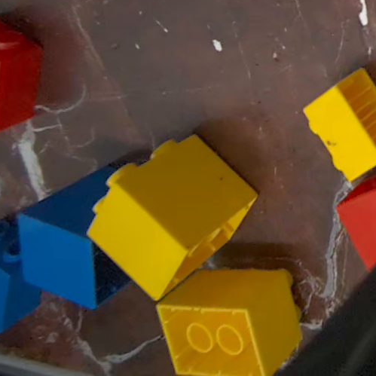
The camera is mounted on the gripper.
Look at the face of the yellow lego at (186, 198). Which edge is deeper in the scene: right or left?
right
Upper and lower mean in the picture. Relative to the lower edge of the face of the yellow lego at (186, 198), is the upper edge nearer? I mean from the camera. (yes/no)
no
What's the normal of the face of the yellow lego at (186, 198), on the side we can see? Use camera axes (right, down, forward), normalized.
[0.23, -0.49, -0.84]
